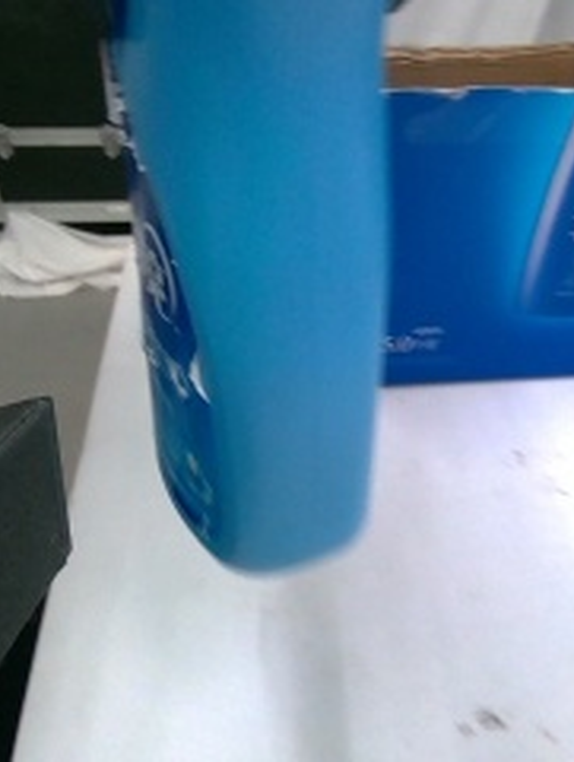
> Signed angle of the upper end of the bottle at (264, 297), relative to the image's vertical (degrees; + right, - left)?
-1
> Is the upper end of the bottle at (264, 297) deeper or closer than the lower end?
closer
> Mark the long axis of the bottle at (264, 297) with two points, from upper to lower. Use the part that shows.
(257, 0) and (271, 568)
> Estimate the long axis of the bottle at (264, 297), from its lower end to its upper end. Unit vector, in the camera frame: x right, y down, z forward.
[-0.01, -0.90, -0.43]
